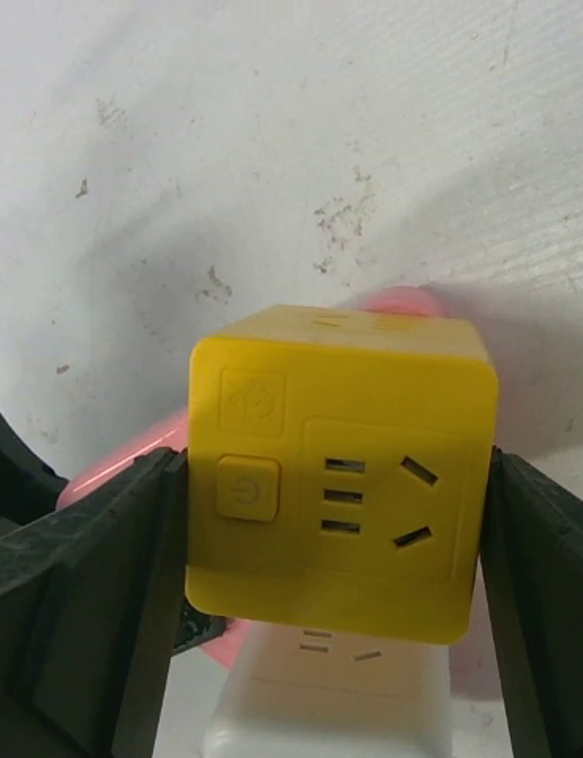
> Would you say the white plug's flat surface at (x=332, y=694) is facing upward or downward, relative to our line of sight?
Up
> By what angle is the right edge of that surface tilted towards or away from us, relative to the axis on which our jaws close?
4° away
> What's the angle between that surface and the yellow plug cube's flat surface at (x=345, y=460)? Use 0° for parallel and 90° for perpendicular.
80°
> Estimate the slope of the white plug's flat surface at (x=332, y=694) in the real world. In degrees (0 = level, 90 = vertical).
86°
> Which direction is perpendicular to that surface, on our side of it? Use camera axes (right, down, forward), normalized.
(0.04, -0.94, -0.33)
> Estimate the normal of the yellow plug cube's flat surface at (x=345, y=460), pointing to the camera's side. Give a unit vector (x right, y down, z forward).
(-0.23, 0.14, -0.96)
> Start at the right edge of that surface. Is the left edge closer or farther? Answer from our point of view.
Farther
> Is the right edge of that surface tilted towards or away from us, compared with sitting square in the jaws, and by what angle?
9° towards
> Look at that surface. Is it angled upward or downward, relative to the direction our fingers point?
Up
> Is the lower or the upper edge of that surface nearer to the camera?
Upper
